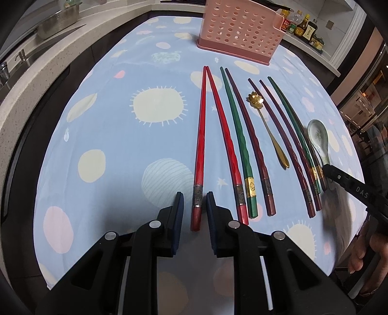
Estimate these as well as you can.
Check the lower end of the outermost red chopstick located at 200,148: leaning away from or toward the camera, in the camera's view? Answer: Toward.
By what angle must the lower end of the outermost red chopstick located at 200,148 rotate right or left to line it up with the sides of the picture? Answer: Turn it right by 3 degrees.
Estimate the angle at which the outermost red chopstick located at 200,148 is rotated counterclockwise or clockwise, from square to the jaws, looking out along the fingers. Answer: Clockwise by 5 degrees.
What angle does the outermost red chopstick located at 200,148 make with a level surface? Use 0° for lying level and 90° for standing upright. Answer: 0 degrees.
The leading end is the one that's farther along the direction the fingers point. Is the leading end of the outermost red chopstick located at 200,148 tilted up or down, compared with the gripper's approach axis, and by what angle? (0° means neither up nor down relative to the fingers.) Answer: Up by 48 degrees.
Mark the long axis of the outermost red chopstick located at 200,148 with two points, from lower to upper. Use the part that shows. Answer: 195,231 and 204,66
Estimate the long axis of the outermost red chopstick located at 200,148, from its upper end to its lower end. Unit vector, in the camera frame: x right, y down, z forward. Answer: x=-0.07, y=0.90, z=-0.44
